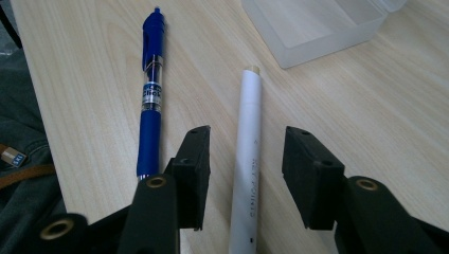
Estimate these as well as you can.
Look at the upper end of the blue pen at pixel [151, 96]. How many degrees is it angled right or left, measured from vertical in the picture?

3 degrees right

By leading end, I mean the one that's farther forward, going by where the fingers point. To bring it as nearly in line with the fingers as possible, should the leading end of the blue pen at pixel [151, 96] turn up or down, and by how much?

Turn it 47 degrees down

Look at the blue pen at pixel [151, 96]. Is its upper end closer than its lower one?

Nope

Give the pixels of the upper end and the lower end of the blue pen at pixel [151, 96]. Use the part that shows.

[155, 7] and [148, 179]

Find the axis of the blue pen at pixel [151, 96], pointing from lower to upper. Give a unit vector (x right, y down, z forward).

(-0.09, -0.91, 0.41)

